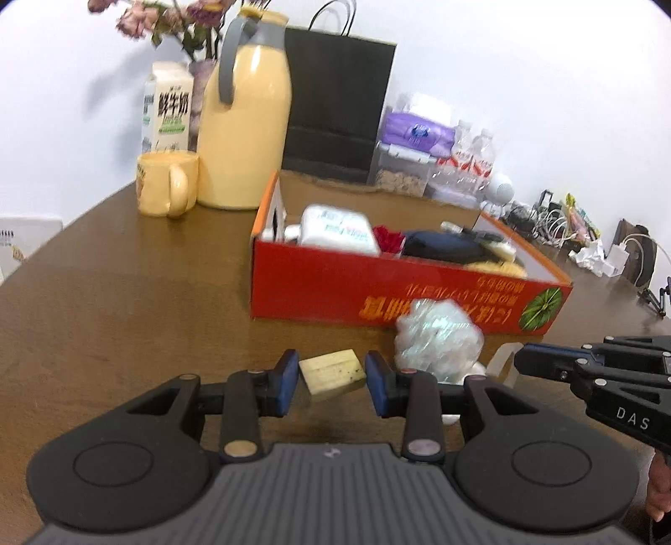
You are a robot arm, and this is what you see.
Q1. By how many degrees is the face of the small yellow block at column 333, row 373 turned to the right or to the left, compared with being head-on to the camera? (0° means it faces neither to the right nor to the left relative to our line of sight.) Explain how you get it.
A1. Normal (right, down, forward): (0.11, -0.78, -0.62)
Result: 7° right.

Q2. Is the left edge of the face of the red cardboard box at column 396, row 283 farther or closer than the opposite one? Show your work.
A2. Normal (right, down, forward): (0.10, 0.54, -0.83)
Result: Closer.

